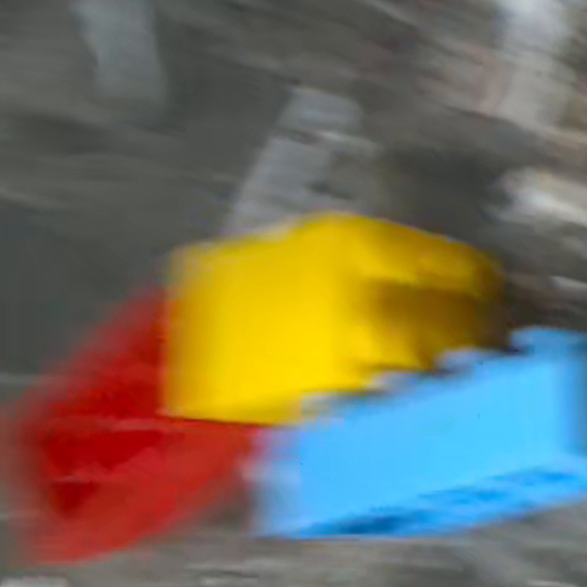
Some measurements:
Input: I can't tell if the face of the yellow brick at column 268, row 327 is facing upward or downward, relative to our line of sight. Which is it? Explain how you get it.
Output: Normal (right, down, forward): (-0.72, -0.17, -0.67)
Result: Up.
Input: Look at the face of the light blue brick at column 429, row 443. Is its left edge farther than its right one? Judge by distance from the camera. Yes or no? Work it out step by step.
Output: Normal (right, down, forward): (-0.72, -0.16, -0.67)
Result: Yes.
